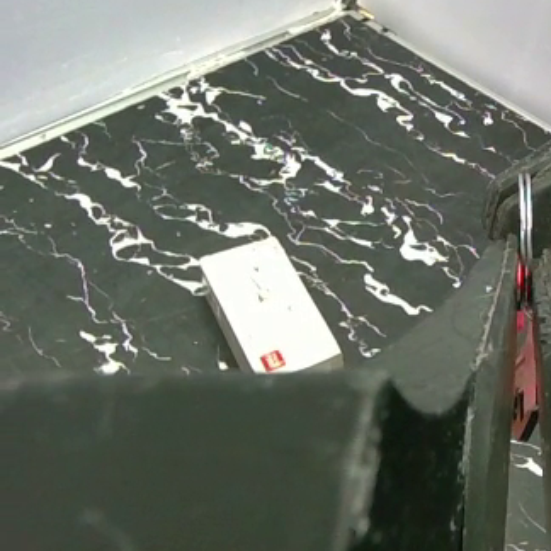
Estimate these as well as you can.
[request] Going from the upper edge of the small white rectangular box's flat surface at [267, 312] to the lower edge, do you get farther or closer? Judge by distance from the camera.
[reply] closer
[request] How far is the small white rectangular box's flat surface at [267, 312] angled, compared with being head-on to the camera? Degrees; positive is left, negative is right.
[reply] 2
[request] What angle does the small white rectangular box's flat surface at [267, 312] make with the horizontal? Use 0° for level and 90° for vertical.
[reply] 1°
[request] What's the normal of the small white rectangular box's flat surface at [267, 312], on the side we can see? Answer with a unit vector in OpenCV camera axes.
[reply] [-0.01, -0.63, -0.78]
